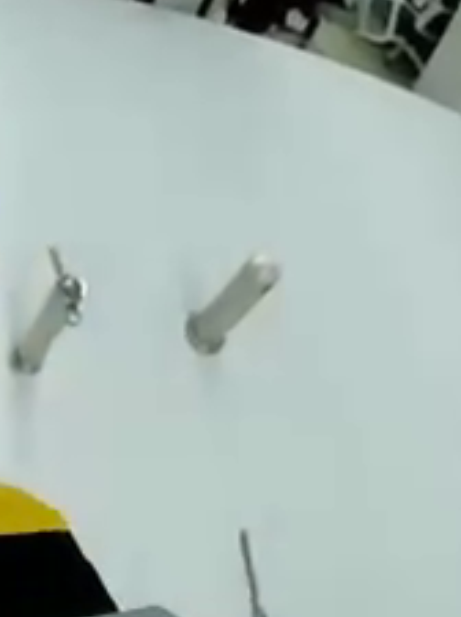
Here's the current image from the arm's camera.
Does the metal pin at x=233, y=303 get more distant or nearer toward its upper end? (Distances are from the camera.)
nearer

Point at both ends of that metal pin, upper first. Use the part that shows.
x=271, y=260 and x=192, y=345

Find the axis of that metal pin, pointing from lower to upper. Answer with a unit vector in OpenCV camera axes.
x=0.54, y=-0.53, z=-0.65

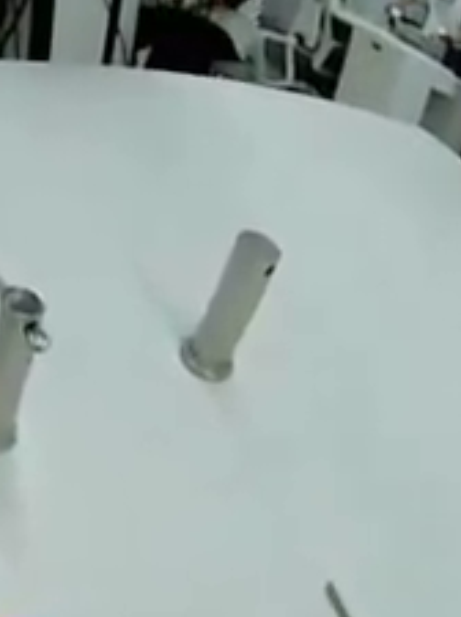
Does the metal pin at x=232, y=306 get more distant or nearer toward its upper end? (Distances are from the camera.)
nearer

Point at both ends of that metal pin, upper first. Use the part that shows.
x=263, y=235 and x=197, y=375

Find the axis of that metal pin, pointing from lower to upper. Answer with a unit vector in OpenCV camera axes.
x=0.39, y=-0.75, z=-0.54

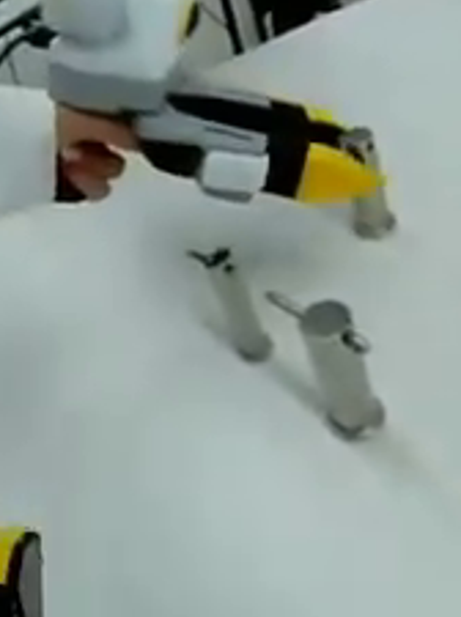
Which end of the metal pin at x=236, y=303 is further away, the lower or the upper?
the lower end

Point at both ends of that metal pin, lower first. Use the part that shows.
x=259, y=361 and x=213, y=244

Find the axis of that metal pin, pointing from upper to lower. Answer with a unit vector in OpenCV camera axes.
x=0.29, y=0.71, z=0.64

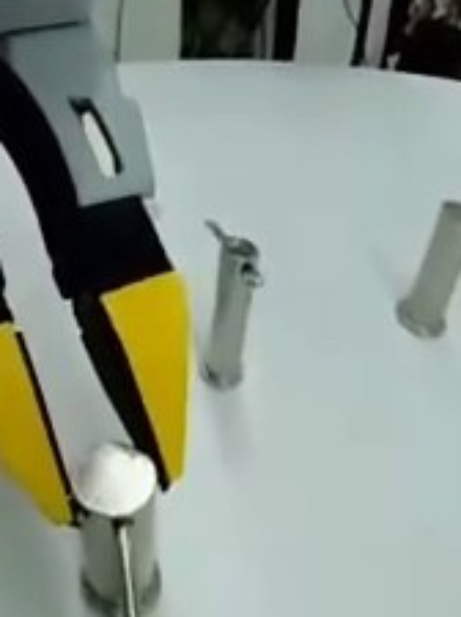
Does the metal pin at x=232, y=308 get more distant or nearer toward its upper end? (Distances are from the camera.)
nearer

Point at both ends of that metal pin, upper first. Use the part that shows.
x=244, y=228 and x=218, y=388

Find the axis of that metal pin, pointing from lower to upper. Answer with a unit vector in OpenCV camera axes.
x=0.13, y=-0.75, z=-0.65

